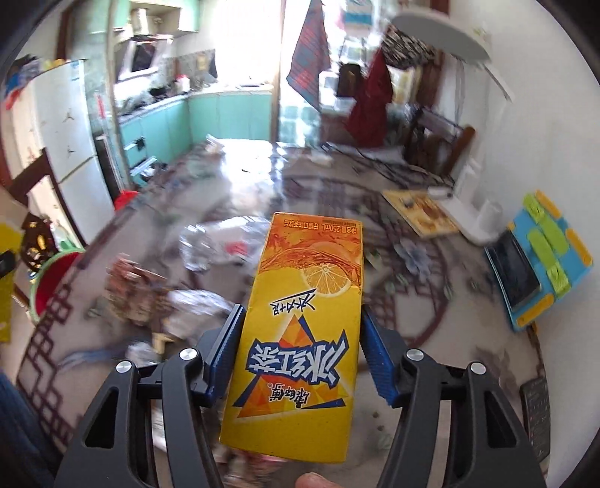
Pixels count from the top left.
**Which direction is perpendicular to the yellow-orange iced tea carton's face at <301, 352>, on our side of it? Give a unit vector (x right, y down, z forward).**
[-0.02, -0.64, -0.77]

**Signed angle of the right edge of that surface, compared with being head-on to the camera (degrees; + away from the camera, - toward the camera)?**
-1

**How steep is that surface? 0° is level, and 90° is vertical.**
9°

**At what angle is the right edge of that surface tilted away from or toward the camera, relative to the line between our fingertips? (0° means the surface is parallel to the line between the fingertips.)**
toward by 1°

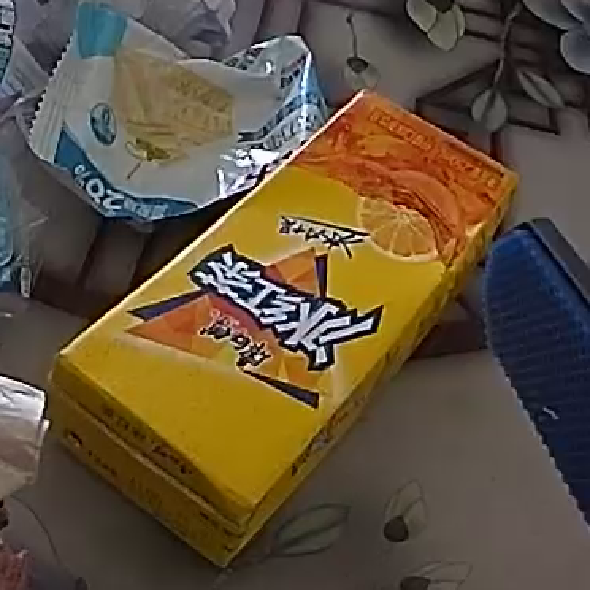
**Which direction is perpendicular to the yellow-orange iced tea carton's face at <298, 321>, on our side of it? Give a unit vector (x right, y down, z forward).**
[0.23, -0.61, -0.76]

